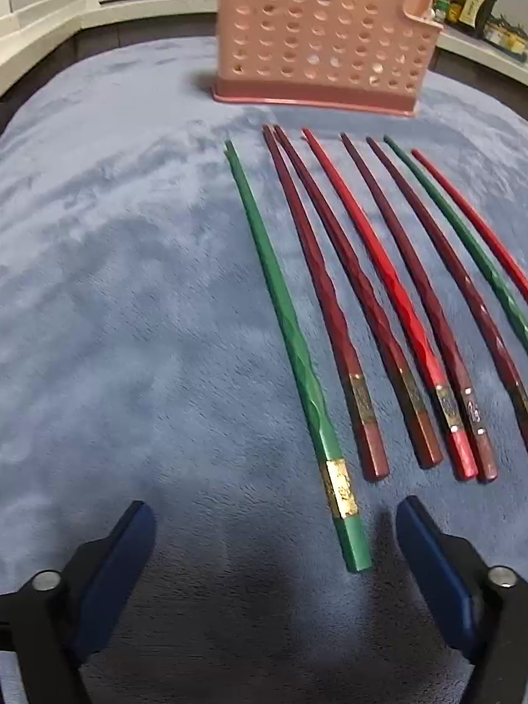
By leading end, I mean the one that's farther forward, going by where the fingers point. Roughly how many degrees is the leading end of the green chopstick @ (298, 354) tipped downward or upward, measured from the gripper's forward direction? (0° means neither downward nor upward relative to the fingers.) up by 53°
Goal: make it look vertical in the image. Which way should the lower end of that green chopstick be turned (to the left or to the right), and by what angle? turn it left by 17°
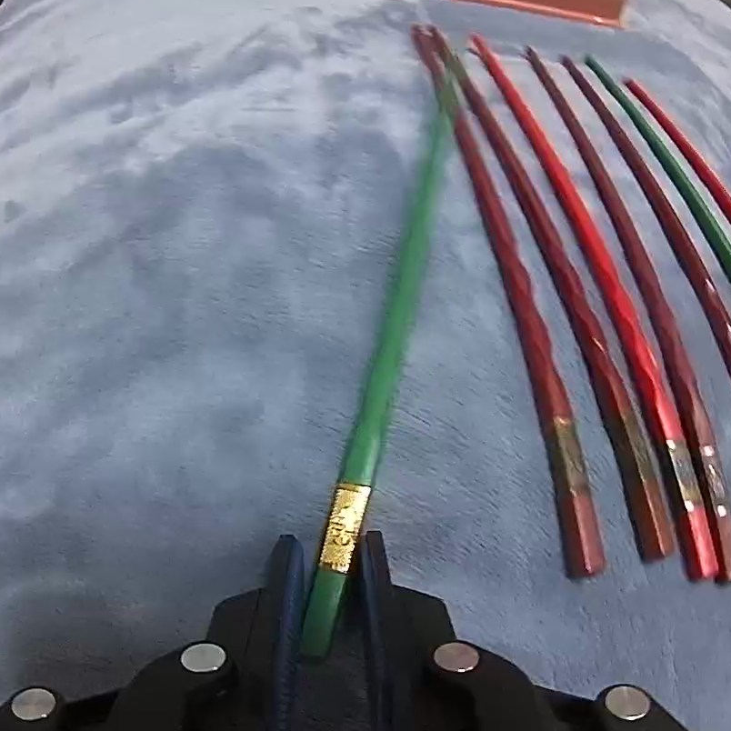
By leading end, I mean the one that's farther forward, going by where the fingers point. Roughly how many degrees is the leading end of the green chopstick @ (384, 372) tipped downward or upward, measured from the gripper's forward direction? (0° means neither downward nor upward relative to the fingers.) up by 49°
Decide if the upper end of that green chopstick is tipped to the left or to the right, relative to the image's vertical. right
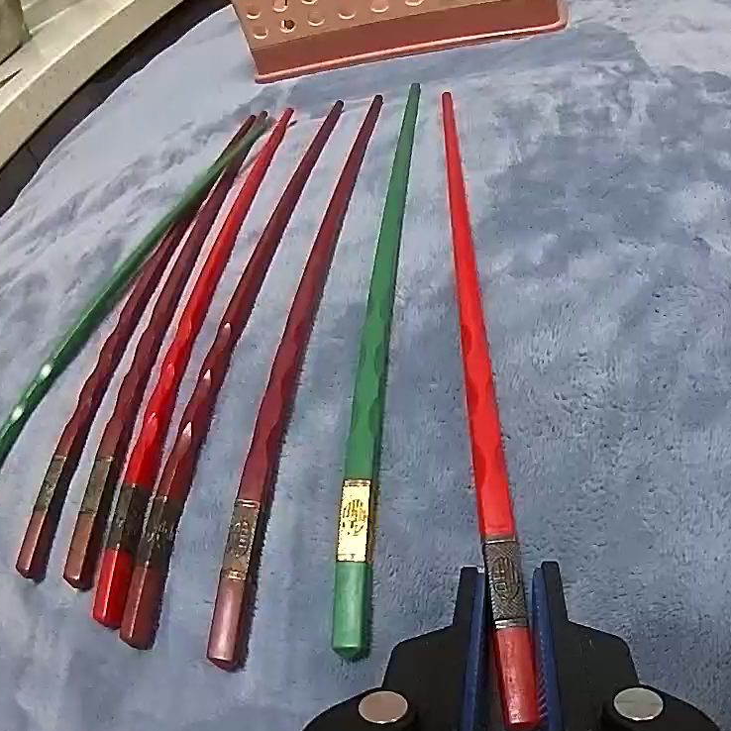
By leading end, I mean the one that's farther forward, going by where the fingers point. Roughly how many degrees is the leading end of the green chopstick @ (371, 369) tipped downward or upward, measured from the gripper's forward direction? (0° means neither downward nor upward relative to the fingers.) up by 43°
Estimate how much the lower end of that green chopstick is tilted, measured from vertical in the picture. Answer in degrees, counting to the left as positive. 7
